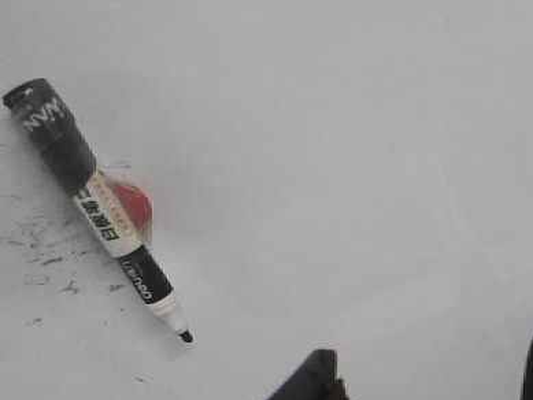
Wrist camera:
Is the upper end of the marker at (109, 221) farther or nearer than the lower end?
Nearer.
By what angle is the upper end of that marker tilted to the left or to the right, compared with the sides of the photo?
Left by 34°.
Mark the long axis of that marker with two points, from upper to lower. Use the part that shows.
(19, 85) and (190, 342)
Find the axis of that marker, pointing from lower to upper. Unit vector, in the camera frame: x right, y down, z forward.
[-0.41, -0.84, -0.35]
